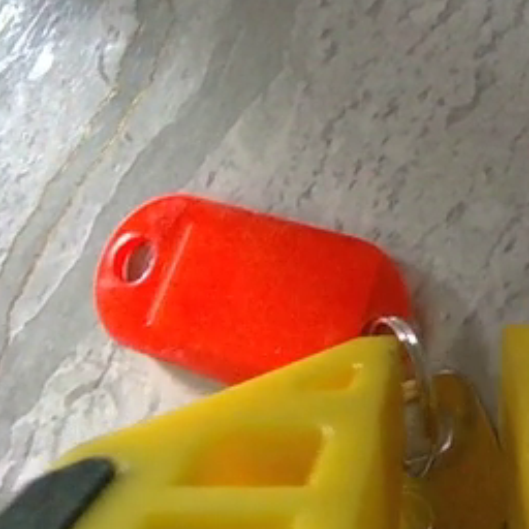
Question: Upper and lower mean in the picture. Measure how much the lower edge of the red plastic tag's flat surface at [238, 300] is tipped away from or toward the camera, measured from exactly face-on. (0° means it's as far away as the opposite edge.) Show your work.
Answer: Normal (right, down, forward): (-0.50, -0.13, -0.86)
Result: 6° toward

